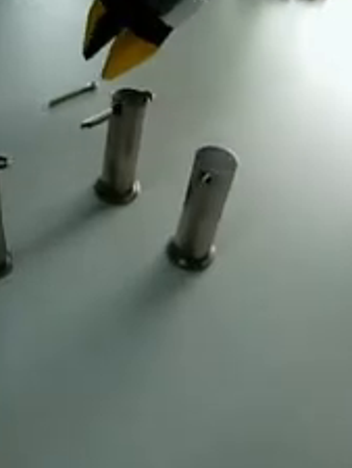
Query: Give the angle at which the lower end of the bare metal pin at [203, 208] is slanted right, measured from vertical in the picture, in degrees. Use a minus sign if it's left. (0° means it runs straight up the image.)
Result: -15
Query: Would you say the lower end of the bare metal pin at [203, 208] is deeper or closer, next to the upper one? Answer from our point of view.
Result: deeper
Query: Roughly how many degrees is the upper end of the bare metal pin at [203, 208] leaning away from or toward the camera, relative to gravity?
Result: 0 degrees
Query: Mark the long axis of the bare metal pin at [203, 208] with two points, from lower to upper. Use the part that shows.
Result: [186, 269] and [219, 147]
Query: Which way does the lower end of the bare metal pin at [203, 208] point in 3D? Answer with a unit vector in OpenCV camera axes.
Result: x=-0.15, y=0.69, z=0.71
